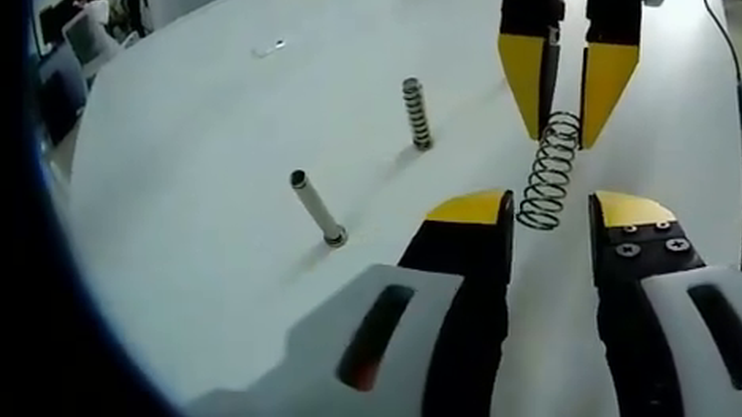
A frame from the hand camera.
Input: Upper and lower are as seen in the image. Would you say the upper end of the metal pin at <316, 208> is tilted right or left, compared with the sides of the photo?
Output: Left
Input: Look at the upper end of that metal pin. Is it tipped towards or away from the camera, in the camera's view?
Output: Towards
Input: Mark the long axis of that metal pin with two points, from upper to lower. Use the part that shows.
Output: <293, 171> and <342, 244>
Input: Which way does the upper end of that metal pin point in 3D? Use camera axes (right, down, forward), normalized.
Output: (-0.32, -0.60, -0.73)
